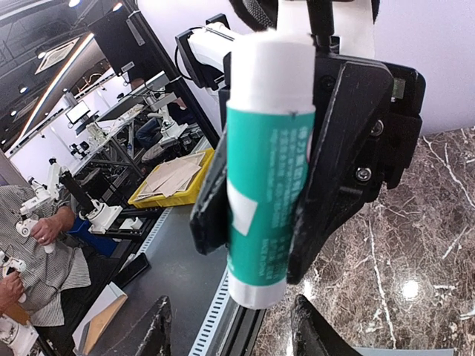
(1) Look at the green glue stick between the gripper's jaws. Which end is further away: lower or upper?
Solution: the lower end
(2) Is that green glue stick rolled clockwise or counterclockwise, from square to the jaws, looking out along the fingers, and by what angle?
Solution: clockwise by 2°
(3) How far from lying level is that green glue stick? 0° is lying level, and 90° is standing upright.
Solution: 59°
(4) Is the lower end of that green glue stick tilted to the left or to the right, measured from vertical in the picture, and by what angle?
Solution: to the left by 5°
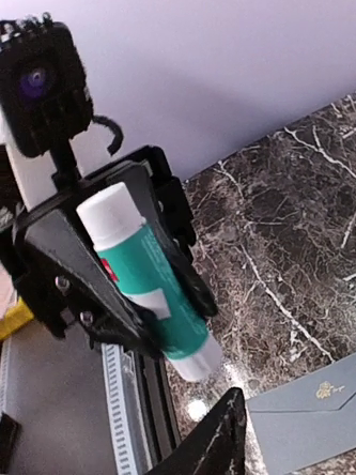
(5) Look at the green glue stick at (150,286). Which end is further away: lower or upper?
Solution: the lower end
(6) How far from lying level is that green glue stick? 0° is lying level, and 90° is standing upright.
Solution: 64°
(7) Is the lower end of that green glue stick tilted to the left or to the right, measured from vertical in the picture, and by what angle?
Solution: to the right by 32°
